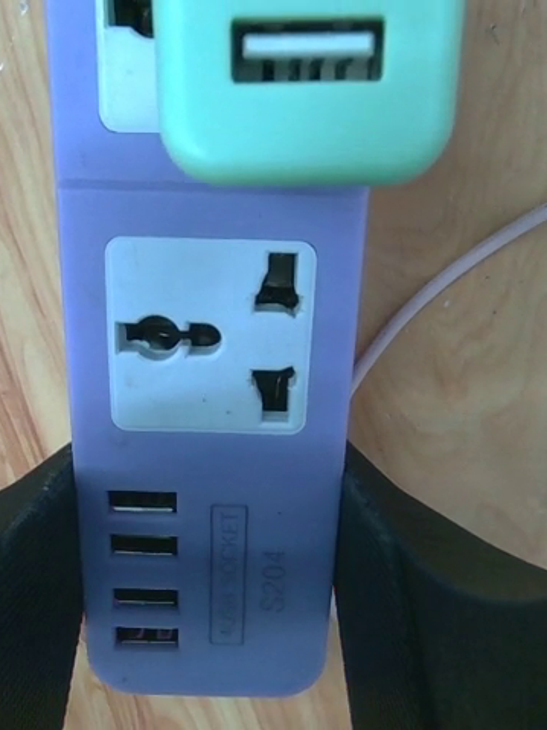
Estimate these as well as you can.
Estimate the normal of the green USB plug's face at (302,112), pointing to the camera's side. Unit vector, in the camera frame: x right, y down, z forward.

x=-0.03, y=0.33, z=-0.94

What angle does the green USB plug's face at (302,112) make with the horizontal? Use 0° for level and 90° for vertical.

8 degrees

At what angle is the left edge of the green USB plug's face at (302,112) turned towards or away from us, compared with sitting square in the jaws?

away from us by 4 degrees

